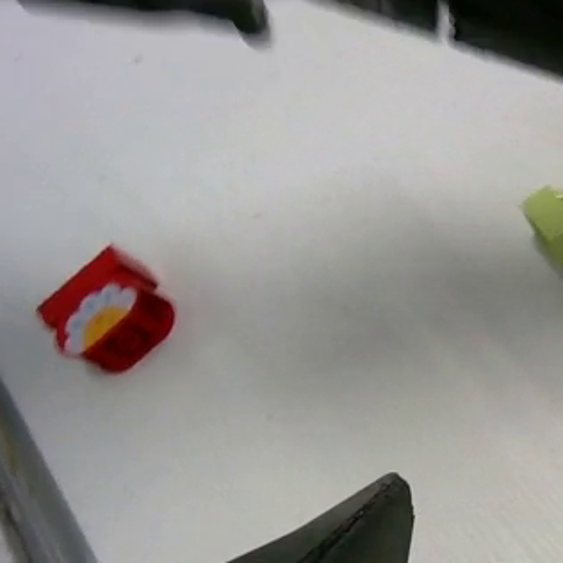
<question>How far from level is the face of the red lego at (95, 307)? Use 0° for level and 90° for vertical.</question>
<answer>0 deg</answer>
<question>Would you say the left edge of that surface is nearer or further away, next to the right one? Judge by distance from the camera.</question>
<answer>Further away</answer>
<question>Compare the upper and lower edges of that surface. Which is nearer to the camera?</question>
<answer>Lower</answer>
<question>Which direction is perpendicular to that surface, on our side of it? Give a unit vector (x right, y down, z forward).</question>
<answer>(-0.53, -0.44, -0.73)</answer>
